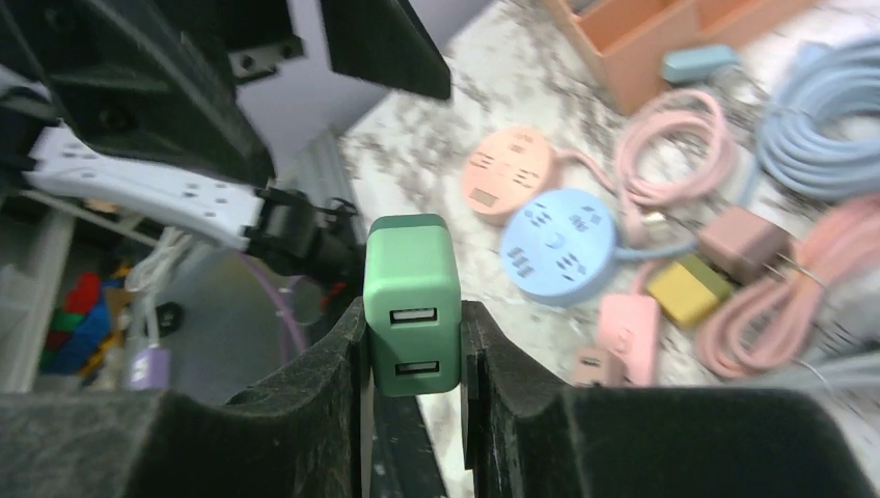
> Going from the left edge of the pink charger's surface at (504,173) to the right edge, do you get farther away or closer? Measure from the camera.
Closer.
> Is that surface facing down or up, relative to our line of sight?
Up.
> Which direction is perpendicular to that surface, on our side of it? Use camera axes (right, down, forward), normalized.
[-0.55, -0.39, -0.74]
